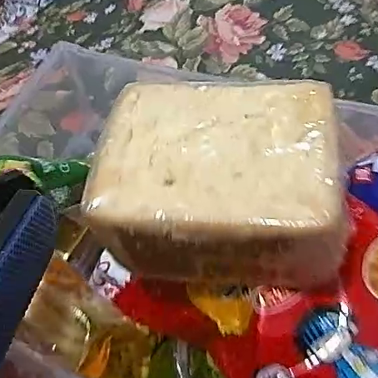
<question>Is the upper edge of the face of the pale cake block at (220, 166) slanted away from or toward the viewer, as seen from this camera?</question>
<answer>away</answer>
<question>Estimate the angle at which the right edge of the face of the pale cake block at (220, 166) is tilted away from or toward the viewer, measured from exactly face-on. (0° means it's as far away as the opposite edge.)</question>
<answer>13° toward</answer>
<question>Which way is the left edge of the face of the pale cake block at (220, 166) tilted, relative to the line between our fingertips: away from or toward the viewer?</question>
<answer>away</answer>
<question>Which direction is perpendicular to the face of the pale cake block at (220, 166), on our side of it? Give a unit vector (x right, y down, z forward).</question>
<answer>[-0.23, -0.52, -0.83]</answer>
